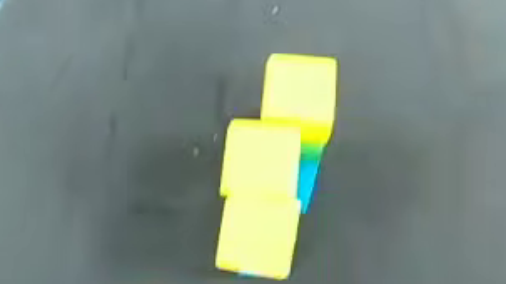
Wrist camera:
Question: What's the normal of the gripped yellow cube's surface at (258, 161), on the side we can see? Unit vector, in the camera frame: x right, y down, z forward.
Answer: (-0.09, -0.26, -0.96)

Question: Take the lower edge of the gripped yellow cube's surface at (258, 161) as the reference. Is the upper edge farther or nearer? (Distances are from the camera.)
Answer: Farther.

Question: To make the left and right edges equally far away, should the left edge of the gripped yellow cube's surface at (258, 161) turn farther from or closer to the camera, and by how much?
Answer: Turn it 4° closer to the camera.

